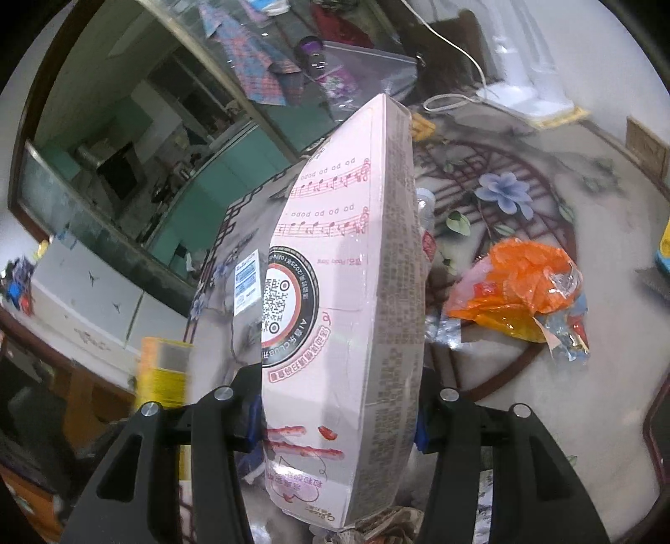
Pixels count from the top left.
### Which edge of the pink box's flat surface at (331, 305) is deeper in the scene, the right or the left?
The left edge.

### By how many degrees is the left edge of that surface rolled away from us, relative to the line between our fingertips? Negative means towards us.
29

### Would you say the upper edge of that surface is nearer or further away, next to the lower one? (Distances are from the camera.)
Further away.

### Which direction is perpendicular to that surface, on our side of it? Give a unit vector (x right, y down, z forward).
(-0.48, -0.30, -0.82)

